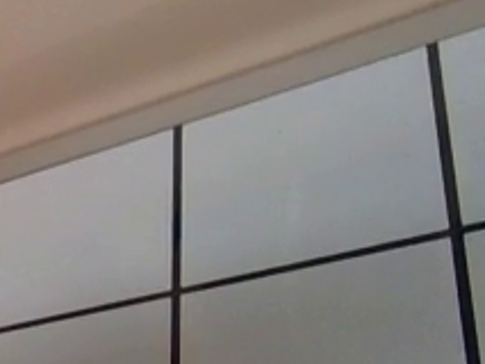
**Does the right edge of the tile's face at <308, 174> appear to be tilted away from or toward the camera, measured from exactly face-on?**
toward

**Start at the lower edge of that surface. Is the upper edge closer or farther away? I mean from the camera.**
farther away

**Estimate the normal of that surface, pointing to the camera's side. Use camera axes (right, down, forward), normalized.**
x=-0.26, y=-0.63, z=-0.74

